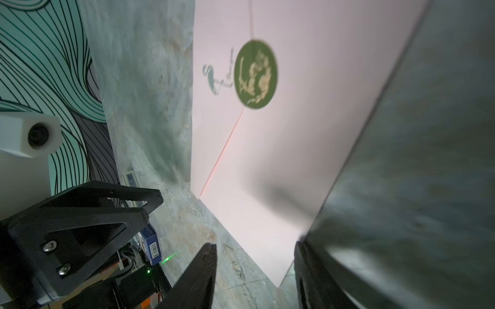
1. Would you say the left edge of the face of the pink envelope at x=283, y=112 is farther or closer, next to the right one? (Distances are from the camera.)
farther
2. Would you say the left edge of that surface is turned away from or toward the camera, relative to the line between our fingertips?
away
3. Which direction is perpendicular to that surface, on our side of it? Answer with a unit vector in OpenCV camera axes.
x=-0.70, y=0.27, z=-0.66
